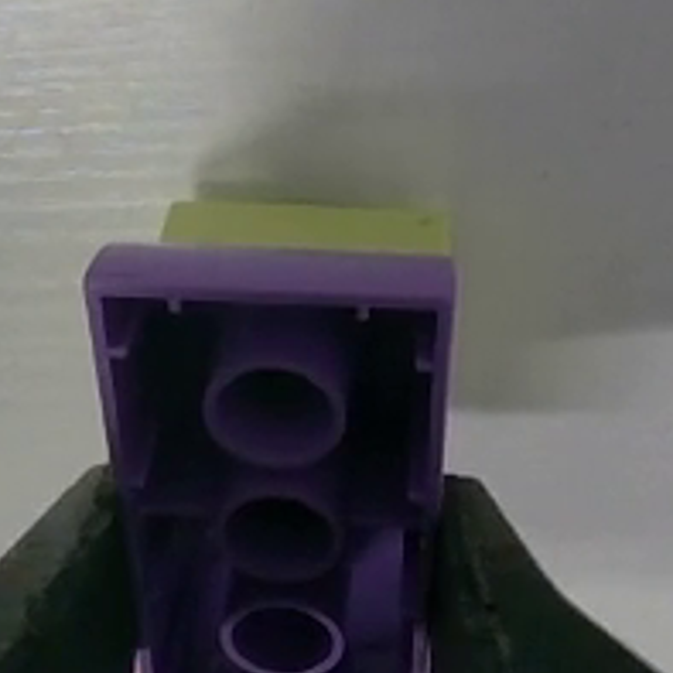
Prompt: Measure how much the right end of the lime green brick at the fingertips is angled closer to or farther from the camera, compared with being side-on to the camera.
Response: 0 degrees

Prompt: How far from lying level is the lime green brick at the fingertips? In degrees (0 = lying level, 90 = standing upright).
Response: 3 degrees

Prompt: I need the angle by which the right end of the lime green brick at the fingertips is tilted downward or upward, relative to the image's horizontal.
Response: 3 degrees down

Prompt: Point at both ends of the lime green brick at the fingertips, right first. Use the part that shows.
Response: (x=450, y=234) and (x=162, y=221)

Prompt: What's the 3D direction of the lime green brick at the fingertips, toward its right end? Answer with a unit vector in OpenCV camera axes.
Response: [1.00, 0.04, 0.03]

